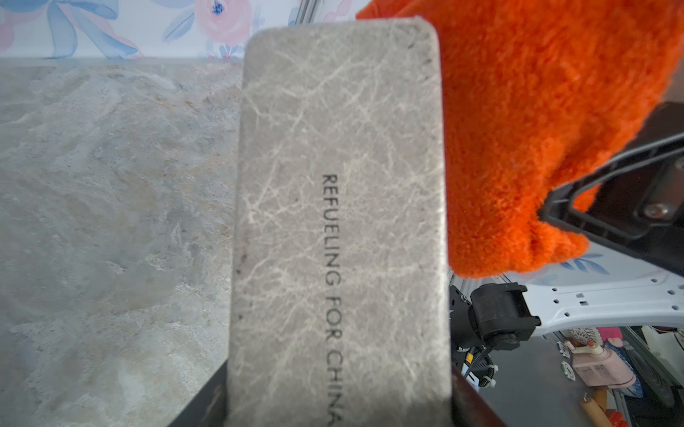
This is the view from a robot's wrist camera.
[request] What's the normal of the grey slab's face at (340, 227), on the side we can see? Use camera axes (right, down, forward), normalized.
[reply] [-0.03, -0.09, -1.00]
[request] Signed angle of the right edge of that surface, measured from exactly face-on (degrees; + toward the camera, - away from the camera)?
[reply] 2
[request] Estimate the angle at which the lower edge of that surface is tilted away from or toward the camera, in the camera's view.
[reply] 2° toward
